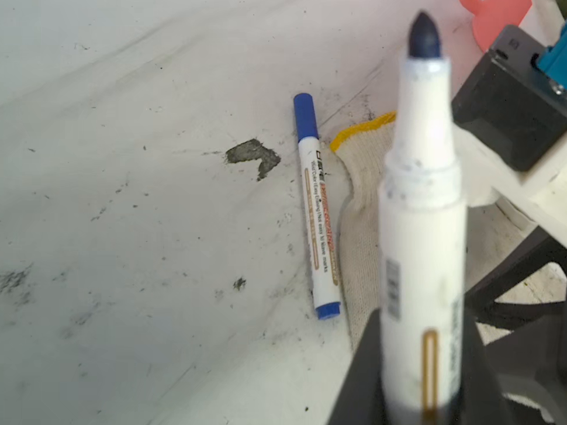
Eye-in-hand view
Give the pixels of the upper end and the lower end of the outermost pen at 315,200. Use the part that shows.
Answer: 301,93 and 330,317
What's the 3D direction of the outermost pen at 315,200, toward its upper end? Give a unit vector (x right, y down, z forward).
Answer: [-0.12, -0.92, 0.37]
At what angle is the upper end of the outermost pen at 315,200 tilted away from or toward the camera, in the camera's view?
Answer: away by 24°
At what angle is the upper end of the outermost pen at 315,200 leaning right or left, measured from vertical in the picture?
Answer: left by 7°
